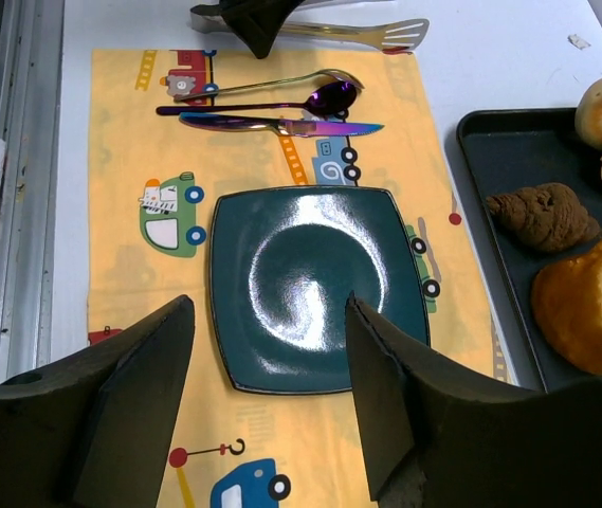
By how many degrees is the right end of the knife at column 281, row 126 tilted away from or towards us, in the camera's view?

8° away.

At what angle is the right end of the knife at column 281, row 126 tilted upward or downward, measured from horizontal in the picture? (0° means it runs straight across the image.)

3° down.

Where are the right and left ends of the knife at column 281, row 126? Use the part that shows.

column 382, row 132 and column 179, row 120

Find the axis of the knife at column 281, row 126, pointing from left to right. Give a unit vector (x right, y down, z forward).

(0.98, 0.01, 0.18)

